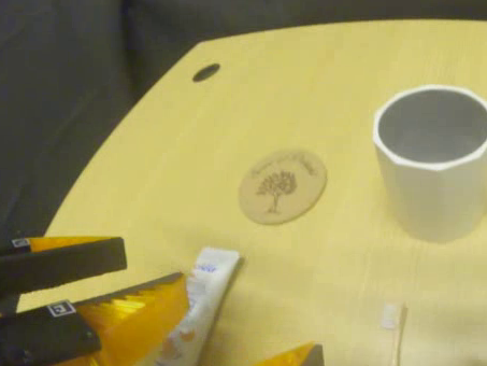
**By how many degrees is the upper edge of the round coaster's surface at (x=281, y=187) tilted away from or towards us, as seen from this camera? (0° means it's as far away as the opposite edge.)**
39° away.

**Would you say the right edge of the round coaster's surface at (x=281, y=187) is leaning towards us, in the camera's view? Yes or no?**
Yes.

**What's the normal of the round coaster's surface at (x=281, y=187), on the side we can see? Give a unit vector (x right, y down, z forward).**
(-0.46, -0.59, -0.66)

